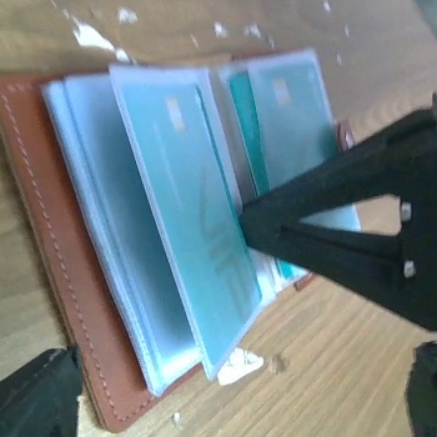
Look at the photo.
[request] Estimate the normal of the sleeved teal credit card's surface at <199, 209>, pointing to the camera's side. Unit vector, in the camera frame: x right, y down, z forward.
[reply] [0.86, -0.19, -0.48]
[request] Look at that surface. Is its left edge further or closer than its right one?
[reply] Closer
